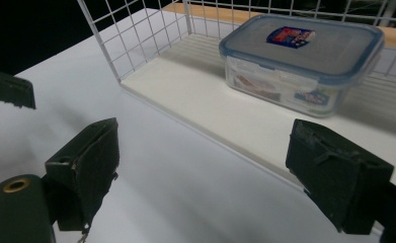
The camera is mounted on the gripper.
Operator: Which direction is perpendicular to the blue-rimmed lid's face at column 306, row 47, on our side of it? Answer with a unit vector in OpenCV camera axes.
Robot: x=-0.14, y=-0.68, z=-0.72
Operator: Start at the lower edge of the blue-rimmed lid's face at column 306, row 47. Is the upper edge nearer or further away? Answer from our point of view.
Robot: Further away.
